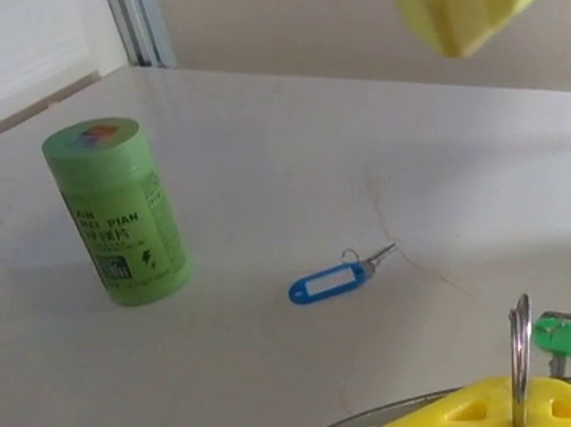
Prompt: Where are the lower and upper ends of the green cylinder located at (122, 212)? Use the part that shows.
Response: (159, 298) and (84, 122)

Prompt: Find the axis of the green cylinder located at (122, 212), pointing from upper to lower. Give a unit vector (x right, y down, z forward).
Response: (0.22, 0.83, 0.51)

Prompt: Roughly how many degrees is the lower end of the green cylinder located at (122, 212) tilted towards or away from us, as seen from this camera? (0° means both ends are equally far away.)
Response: Away by 27°.

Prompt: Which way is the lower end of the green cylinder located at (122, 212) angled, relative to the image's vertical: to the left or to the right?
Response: Right.

